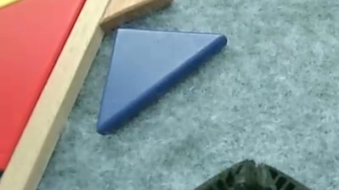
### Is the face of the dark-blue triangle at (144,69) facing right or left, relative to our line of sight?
left

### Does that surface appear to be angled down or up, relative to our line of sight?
up

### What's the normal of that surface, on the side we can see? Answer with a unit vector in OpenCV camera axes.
x=-0.20, y=-0.37, z=-0.91

